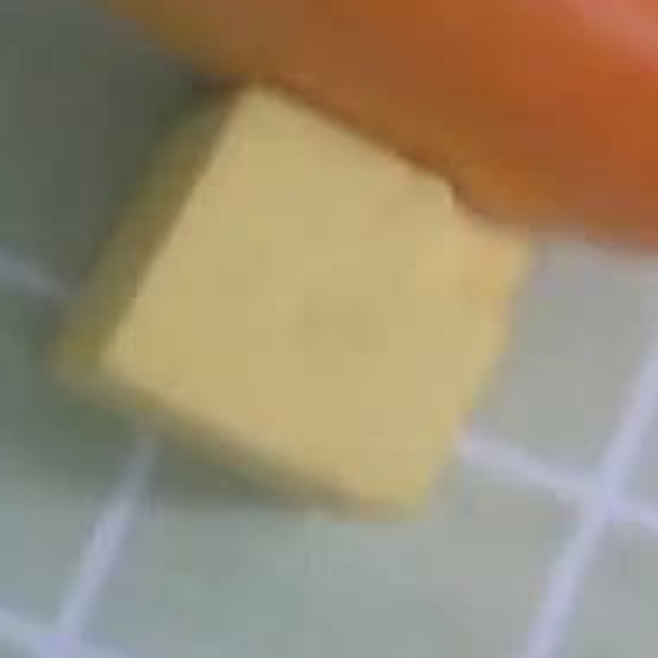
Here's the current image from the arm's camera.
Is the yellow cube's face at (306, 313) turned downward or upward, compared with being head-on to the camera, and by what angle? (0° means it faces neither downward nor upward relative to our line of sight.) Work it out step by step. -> Normal (right, down, forward): (0.24, -0.02, -0.97)
Result: 1° upward
